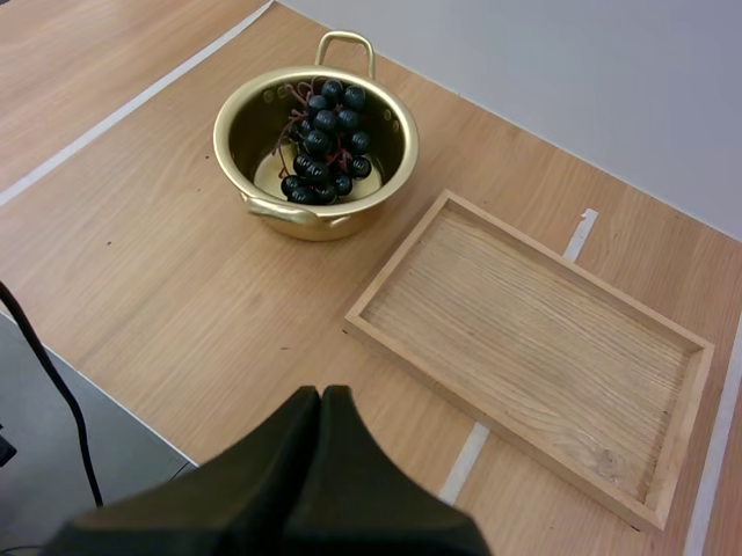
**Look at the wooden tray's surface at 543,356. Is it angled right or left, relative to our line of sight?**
Right

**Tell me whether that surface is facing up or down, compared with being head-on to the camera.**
Up

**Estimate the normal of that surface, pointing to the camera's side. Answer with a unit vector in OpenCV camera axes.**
(0.08, -0.46, -0.88)

